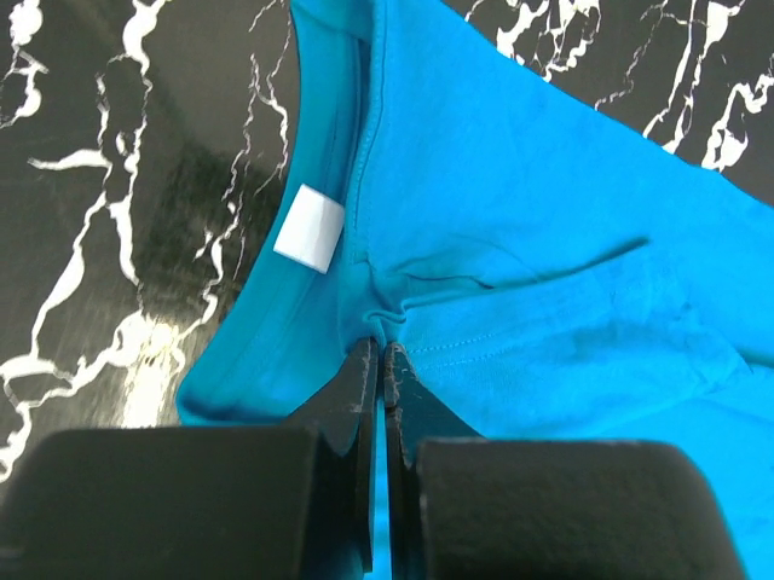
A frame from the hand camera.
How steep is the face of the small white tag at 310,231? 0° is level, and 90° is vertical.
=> 2°
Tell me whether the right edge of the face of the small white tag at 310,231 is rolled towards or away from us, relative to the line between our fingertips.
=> Away
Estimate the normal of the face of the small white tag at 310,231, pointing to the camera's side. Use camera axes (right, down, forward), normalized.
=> (0.27, 0.09, -0.96)
